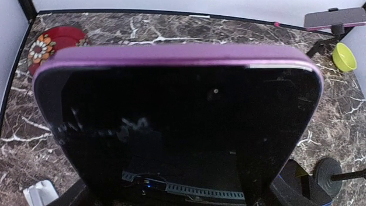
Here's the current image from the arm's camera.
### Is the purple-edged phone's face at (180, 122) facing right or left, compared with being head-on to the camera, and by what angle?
0°.

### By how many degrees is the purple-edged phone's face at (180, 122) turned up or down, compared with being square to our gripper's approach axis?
5° down.

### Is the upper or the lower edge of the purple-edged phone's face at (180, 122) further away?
Lower.

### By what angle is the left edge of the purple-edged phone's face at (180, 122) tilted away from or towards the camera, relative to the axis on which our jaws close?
1° away.

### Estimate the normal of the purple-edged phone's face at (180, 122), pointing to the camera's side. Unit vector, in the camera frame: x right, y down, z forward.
[0.01, 0.64, -0.77]

